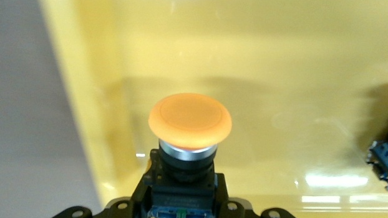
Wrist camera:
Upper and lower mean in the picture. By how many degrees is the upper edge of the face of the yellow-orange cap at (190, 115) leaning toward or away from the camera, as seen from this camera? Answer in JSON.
{"direction": "away", "degrees": 49}
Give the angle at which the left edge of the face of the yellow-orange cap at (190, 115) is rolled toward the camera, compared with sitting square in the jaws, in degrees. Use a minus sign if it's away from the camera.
4
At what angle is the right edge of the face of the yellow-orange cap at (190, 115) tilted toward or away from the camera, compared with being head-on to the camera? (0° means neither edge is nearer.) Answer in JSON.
{"direction": "away", "degrees": 3}
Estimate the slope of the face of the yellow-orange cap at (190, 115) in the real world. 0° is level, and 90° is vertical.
83°
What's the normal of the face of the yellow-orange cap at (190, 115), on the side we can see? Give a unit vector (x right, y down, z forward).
x=0.05, y=-0.77, z=-0.64
